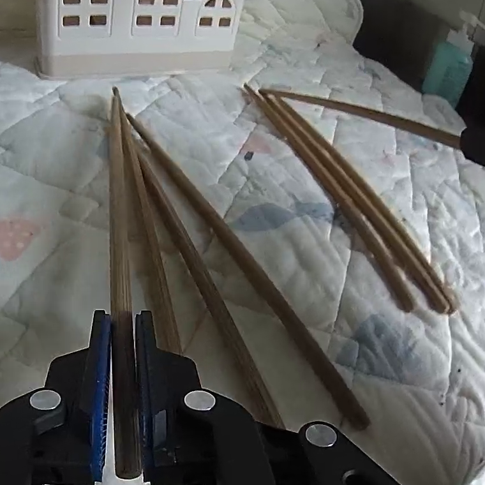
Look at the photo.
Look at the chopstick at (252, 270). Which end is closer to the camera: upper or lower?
the lower end
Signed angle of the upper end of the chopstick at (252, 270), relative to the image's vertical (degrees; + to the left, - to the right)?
37
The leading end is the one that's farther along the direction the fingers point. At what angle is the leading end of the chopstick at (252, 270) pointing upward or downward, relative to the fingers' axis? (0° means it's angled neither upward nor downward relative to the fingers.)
upward by 32°
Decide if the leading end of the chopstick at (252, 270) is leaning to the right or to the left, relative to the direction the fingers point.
to the left
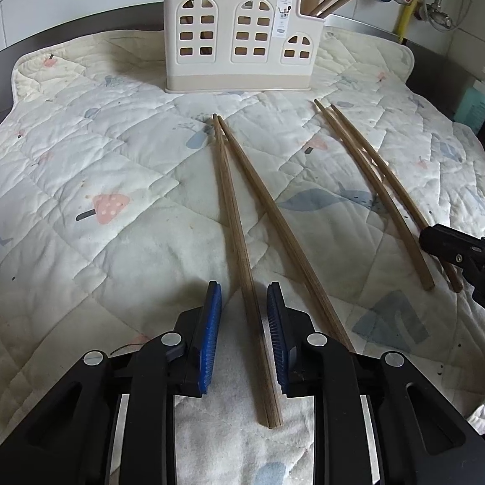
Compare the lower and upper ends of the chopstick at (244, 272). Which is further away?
the upper end
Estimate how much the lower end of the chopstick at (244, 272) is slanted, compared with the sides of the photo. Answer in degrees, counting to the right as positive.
11
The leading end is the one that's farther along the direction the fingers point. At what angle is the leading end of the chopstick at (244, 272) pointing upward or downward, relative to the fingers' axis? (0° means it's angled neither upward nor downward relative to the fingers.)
upward by 38°
